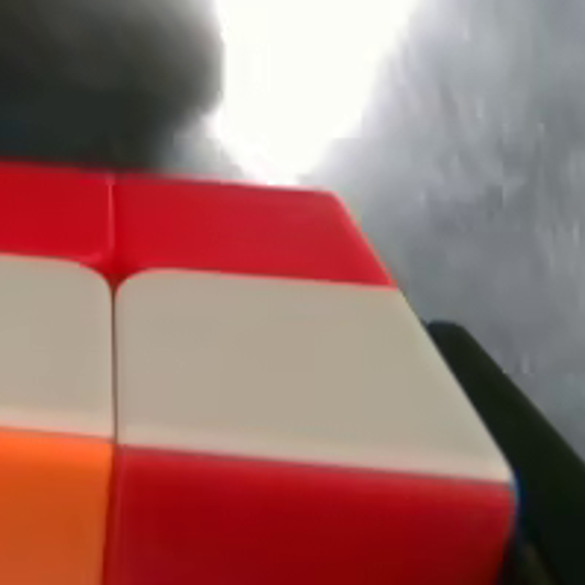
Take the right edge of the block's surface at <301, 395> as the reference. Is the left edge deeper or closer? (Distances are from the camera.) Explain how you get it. Normal (right, down, forward): [0.17, -0.85, -0.50]
Result: closer
